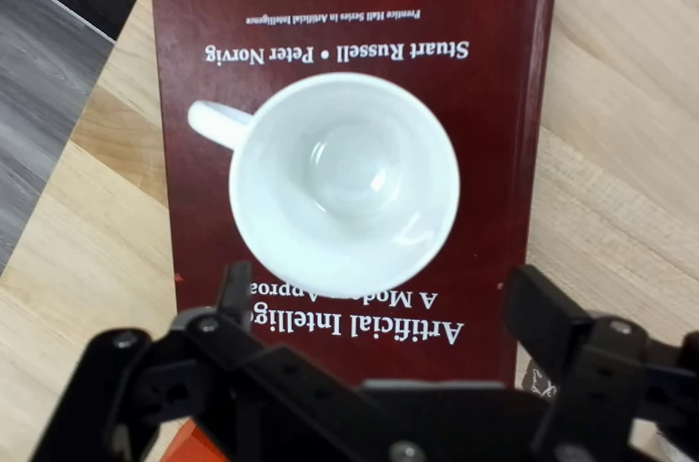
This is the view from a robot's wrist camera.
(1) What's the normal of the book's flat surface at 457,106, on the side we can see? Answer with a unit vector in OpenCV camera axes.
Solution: (-0.05, 0.21, -0.98)
